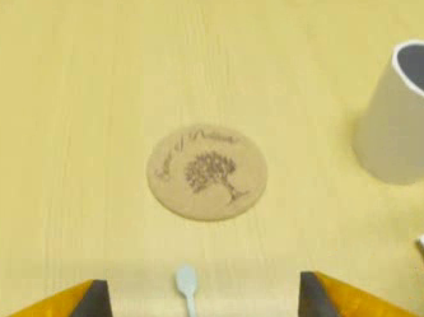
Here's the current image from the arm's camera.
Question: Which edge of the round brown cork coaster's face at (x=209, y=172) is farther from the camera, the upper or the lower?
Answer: upper

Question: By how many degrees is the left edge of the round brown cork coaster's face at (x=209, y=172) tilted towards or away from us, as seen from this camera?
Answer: 2 deg towards

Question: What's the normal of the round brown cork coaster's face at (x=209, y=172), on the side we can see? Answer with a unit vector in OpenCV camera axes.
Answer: [0.04, -0.56, -0.83]

